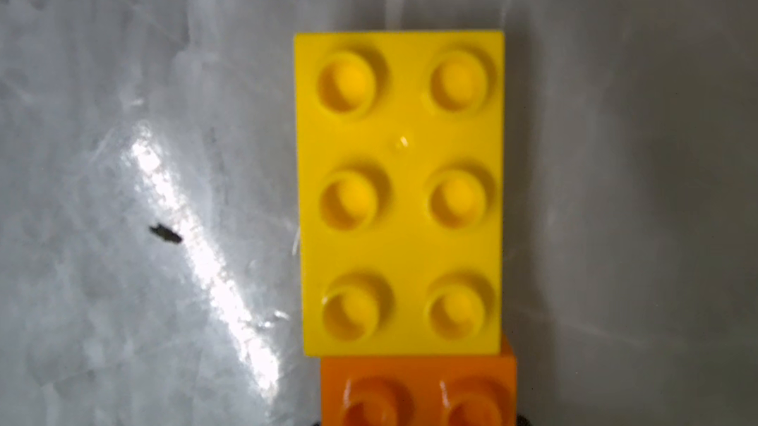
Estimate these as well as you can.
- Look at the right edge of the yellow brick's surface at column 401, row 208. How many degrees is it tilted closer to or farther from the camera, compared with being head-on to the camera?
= 0 deg
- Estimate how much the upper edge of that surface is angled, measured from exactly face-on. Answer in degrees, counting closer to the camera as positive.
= 9
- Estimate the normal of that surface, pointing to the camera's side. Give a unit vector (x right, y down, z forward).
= [-0.04, 0.16, -0.99]
